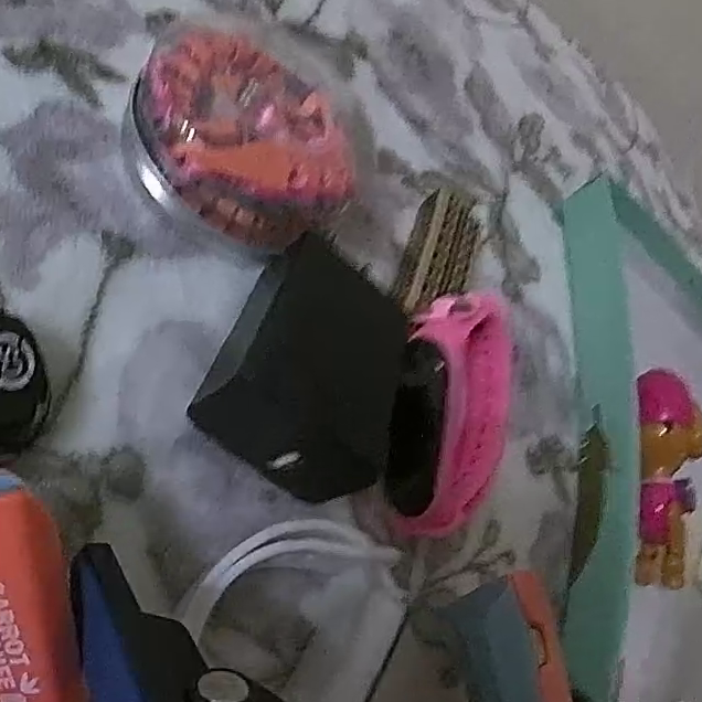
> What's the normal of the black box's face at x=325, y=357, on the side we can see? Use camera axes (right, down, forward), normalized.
x=0.62, y=-0.39, z=-0.68
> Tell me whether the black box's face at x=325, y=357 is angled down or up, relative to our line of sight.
Up.
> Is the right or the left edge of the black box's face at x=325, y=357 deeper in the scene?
The right edge.
